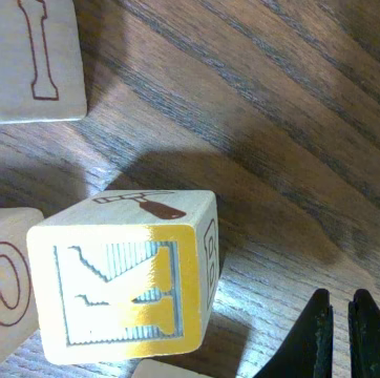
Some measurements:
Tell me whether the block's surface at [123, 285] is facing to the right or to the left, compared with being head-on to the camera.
To the left

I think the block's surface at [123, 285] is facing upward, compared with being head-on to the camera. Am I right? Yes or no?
No

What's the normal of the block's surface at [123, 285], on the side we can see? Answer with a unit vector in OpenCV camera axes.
[-0.20, 0.21, -0.96]

